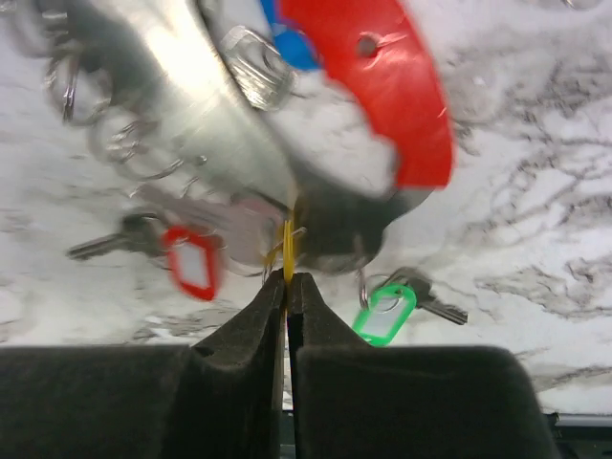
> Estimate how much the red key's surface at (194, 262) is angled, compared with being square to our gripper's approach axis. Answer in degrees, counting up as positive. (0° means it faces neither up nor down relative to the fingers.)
15
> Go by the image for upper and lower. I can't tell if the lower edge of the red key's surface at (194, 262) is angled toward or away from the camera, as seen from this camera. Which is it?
Away from the camera
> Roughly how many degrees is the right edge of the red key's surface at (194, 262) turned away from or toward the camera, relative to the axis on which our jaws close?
Toward the camera by 1 degree
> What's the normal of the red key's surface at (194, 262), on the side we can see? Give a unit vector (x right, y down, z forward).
x=-0.01, y=0.57, z=-0.82
